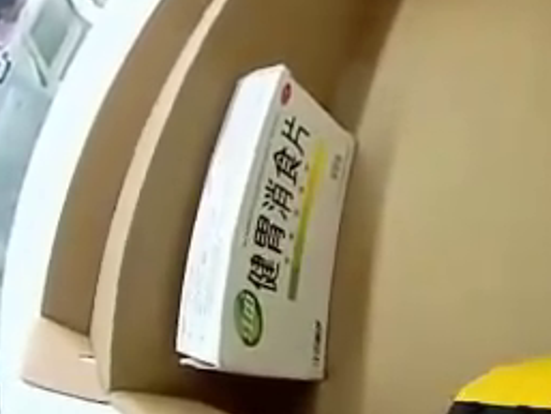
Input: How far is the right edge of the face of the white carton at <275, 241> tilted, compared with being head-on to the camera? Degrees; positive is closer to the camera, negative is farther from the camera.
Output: -46
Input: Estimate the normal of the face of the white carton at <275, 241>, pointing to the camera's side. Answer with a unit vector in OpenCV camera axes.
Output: [0.72, -0.02, -0.70]
